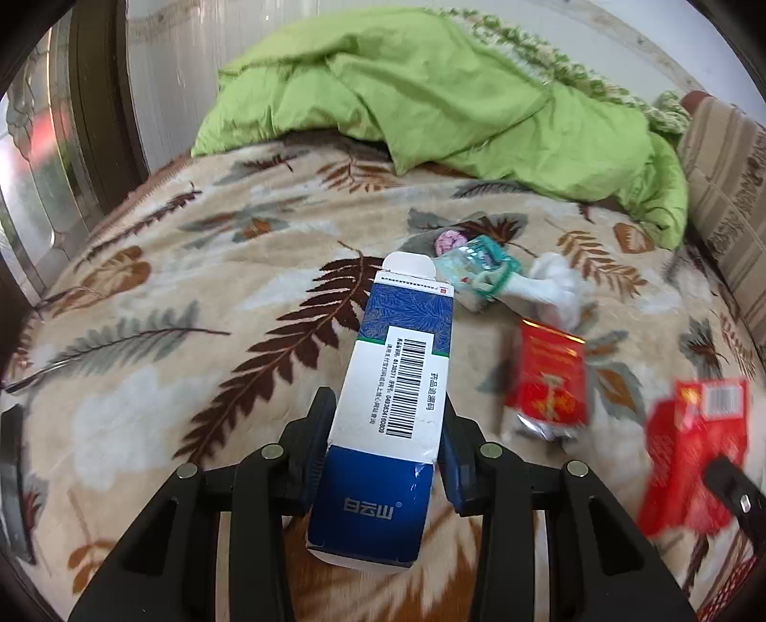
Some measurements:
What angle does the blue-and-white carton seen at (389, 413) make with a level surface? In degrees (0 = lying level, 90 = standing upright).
7 degrees
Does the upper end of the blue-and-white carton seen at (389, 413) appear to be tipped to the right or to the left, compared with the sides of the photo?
to the right
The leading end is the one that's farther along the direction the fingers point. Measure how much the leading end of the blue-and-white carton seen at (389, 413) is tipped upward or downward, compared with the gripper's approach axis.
40 degrees upward
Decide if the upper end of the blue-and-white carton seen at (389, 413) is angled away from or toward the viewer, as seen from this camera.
away from the viewer
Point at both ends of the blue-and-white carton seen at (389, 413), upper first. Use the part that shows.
(412, 253) and (361, 569)
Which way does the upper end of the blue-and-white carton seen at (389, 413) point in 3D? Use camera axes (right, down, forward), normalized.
[0.16, -0.80, 0.58]
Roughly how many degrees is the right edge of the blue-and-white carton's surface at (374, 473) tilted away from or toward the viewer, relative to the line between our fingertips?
1 degree toward the viewer
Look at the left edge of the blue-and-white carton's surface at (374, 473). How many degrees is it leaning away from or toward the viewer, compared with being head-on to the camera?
1 degree away from the viewer
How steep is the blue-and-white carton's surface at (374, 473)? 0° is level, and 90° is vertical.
9 degrees
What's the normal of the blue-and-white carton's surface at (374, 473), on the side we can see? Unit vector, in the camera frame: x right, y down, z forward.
[0.01, -0.56, -0.83]
